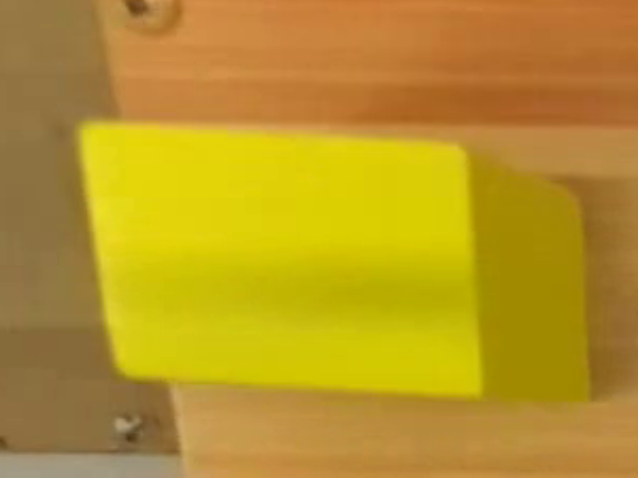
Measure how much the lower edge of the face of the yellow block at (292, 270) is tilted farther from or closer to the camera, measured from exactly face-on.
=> Farther from the camera by 15°.
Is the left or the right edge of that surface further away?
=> The left edge.
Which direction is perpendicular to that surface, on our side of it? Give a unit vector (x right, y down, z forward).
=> (-0.46, 0.20, -0.86)
